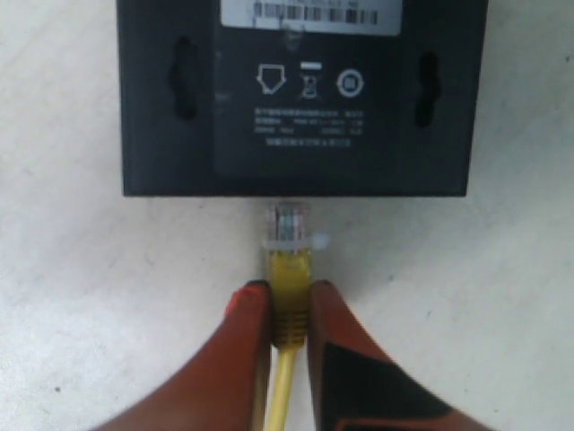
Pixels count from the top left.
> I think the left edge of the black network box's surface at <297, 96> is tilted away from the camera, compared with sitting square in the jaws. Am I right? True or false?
False
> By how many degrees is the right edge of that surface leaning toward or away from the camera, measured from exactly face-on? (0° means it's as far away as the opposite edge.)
Away by 11 degrees
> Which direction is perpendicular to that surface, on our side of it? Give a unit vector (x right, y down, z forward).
[0.16, 0.23, -0.96]
